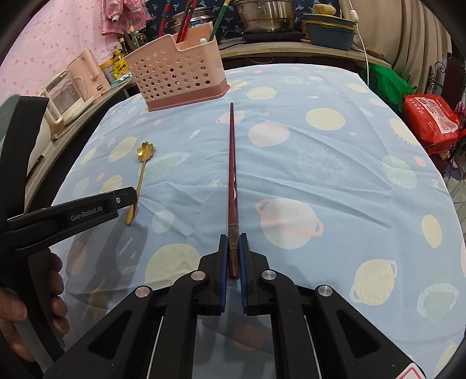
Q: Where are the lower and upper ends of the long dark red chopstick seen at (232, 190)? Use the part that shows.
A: (233, 279) and (231, 102)
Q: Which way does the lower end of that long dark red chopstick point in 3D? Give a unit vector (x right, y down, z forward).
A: [0.01, 0.77, -0.64]
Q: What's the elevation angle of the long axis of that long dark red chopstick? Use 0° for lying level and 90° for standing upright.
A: 1°
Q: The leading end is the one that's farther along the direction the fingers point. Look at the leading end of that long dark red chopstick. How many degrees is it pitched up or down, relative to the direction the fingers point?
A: Up by 38°
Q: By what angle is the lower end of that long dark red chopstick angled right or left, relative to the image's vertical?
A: Right by 1°
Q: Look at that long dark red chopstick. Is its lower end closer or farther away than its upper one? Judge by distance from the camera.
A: Closer
